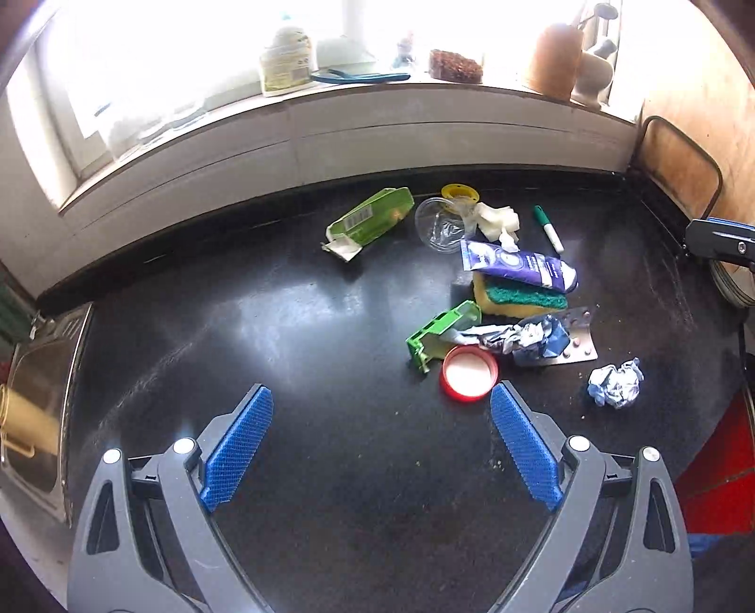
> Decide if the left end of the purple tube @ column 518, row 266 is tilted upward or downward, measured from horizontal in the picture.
Up
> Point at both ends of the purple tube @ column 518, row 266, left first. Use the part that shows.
column 458, row 253 and column 577, row 281
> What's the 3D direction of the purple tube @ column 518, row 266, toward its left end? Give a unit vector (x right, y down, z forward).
(-0.99, -0.16, 0.03)
